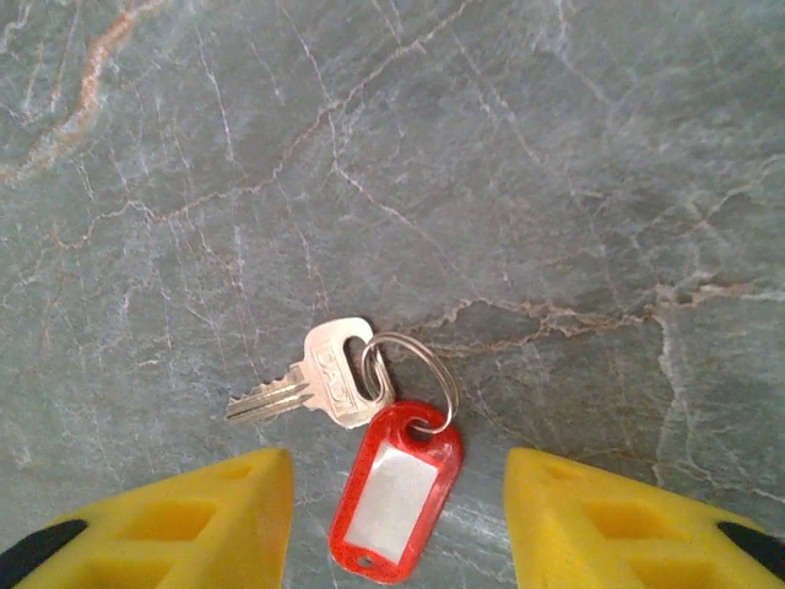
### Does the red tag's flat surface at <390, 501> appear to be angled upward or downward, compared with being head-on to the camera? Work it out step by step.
Normal (right, down, forward): (-0.37, 0.17, -0.91)
Result: down

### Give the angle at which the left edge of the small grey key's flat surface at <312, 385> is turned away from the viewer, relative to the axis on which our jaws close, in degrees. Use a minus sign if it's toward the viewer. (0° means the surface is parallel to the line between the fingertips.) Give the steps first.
Normal (right, down, forward): (-0.47, 0.15, -0.87)
Line between the fingertips: (1.00, 0.00, -0.01)
Result: 27

